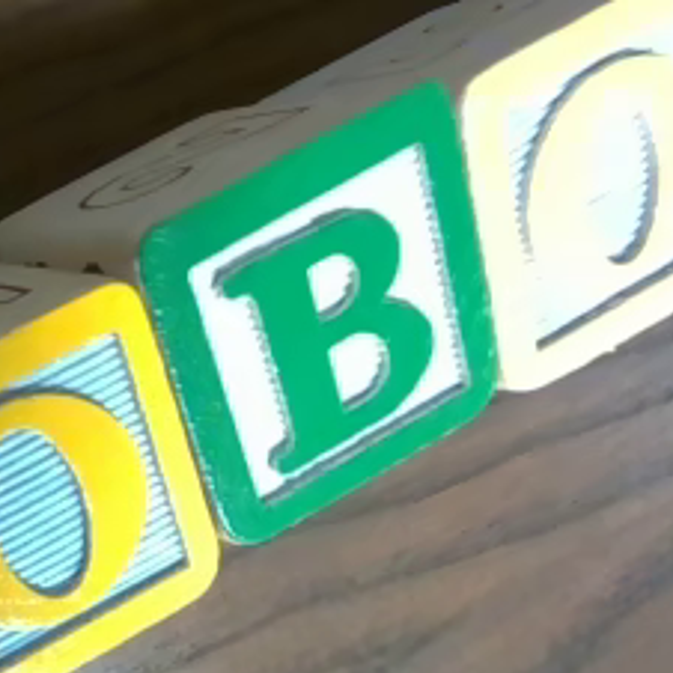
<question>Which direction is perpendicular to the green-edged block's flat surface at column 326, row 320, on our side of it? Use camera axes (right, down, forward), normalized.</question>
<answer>x=0.64, y=0.13, z=-0.75</answer>
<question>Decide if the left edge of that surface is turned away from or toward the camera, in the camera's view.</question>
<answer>Toward</answer>
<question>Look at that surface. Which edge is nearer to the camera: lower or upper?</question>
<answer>Upper</answer>
